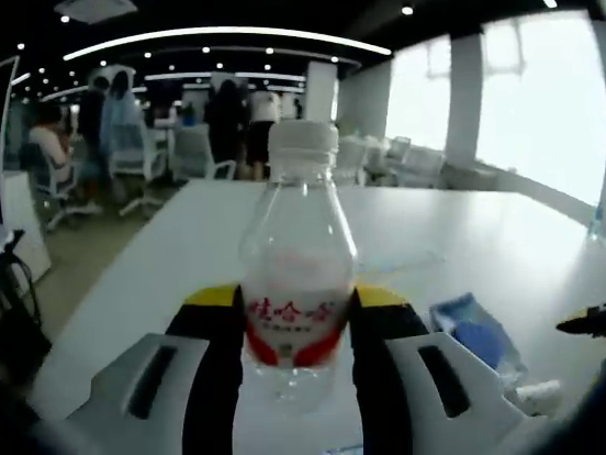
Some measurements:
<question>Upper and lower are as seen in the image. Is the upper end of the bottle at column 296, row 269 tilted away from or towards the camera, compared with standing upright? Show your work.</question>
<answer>Ends: upper column 308, row 121; lower column 282, row 413
Axis, lower to upper (right, down, forward): [0.08, -0.99, -0.09]
Up: [0.09, -0.89, -0.44]
Result: Away</answer>
